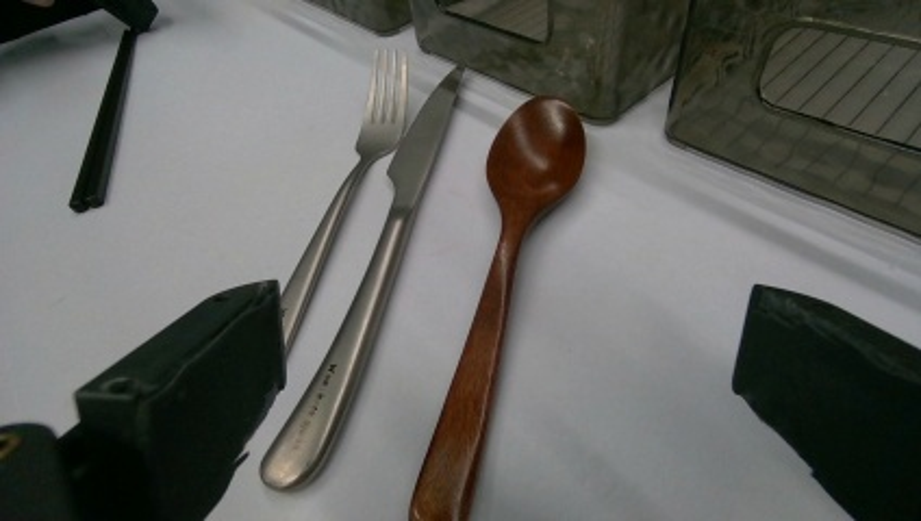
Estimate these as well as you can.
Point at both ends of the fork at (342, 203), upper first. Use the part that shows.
(413, 60) and (271, 347)
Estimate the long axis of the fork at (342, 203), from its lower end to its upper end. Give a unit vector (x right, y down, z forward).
[0.19, -0.77, 0.60]
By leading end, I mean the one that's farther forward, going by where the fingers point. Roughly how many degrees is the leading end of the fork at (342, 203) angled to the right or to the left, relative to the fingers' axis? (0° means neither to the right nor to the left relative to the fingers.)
Right by 14°.
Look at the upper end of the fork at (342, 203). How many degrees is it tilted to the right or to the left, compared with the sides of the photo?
Right by 26°.
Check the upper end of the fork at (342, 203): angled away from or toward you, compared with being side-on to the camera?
Away.
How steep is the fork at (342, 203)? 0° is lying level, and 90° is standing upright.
0°.
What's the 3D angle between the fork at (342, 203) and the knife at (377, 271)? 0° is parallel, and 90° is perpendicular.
2°.
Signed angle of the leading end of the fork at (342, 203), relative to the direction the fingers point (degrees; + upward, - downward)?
34
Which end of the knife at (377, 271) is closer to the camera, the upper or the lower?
Lower.
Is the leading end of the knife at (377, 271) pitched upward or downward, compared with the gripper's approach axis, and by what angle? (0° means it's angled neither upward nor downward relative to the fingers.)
Up by 34°.
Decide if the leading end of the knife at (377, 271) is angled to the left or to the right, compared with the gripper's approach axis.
Right.
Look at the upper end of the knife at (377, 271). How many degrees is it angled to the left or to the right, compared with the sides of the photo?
Right by 19°.
